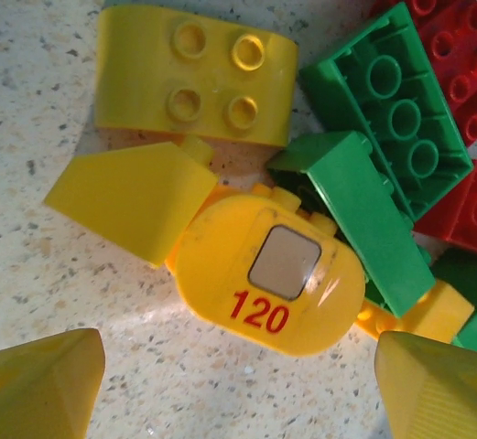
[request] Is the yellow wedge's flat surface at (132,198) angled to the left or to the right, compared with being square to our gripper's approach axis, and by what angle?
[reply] 19° right
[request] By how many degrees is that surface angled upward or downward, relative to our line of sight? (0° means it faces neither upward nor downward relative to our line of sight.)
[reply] 8° down
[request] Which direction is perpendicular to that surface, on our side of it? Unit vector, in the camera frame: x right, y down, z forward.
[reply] (0.31, 0.19, -0.93)
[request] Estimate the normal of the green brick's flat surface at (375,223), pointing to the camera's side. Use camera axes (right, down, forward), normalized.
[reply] (0.31, 0.19, -0.93)
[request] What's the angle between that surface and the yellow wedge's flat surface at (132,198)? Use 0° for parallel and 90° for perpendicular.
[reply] 0°
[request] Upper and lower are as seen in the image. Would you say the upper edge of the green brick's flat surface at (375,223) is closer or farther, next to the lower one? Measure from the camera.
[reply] closer
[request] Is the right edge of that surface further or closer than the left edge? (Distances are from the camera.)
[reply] further
